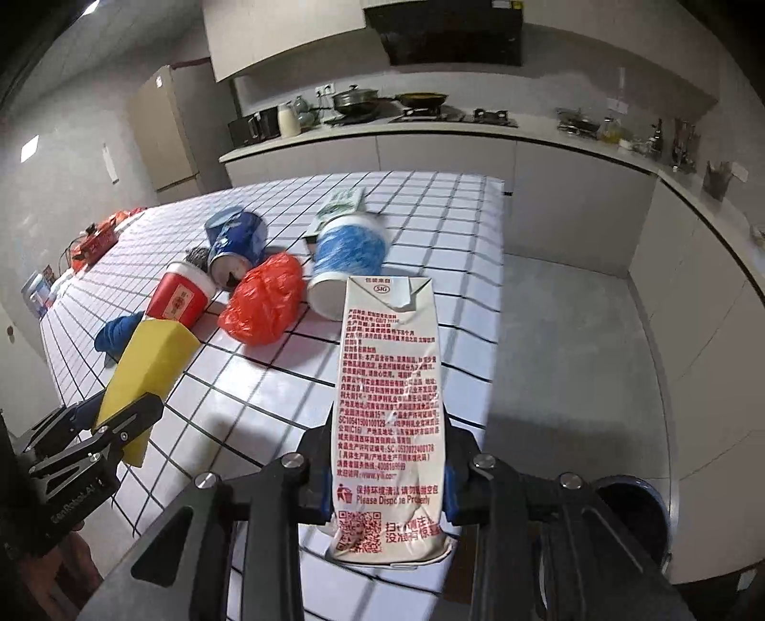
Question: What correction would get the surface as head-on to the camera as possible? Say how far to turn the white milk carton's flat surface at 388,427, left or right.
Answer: turn it left by 5°

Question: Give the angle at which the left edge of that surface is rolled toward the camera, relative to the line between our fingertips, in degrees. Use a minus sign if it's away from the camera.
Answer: 4

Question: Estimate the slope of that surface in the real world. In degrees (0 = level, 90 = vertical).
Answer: 14°

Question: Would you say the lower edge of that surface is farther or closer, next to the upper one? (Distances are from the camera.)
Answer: closer

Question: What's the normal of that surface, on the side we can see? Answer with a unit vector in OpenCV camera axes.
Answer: [0.06, -0.60, -0.80]

